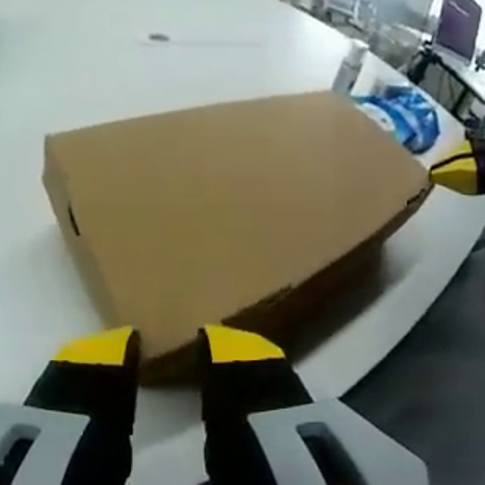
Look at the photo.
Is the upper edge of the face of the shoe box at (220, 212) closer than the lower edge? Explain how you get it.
Normal (right, down, forward): x=0.31, y=-0.56, z=-0.77
Result: no

